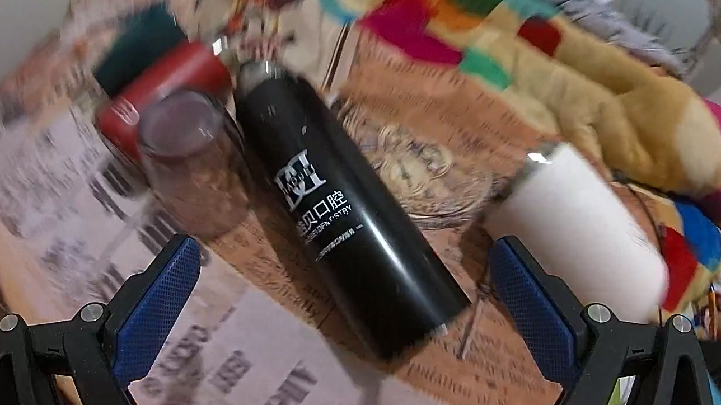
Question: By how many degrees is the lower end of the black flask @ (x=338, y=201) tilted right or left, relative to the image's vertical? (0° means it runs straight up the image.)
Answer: right by 32°

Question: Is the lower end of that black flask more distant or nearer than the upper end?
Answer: nearer

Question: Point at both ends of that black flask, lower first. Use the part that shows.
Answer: (x=428, y=338) and (x=252, y=60)

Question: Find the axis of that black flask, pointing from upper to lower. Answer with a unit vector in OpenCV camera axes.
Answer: (0.53, 0.80, -0.28)

